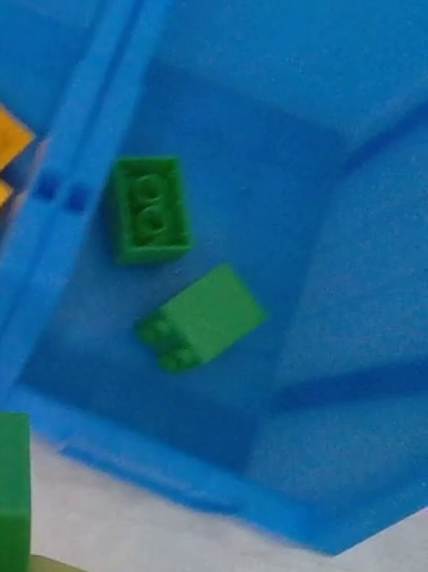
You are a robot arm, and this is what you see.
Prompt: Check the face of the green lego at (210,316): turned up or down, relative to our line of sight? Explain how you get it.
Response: Normal (right, down, forward): (0.44, -0.30, -0.85)
Result: up

